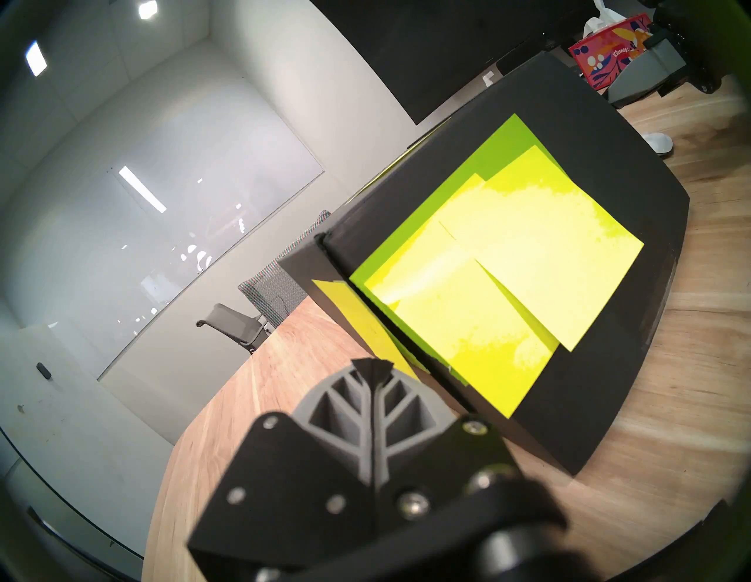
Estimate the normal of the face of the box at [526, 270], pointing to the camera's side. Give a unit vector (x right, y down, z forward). [0.10, -0.16, -0.98]
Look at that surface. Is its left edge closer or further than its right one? Closer
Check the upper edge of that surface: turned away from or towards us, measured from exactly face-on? Away
